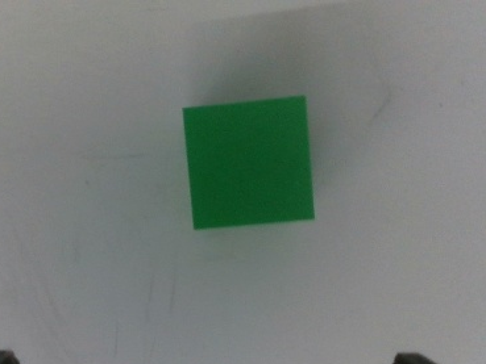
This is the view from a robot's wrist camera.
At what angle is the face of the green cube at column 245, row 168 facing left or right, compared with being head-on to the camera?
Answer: right by 4°
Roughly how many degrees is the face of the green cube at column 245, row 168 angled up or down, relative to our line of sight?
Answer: up by 2°
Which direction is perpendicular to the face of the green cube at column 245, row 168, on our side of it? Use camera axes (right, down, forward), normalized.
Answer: (0.06, 0.00, -1.00)
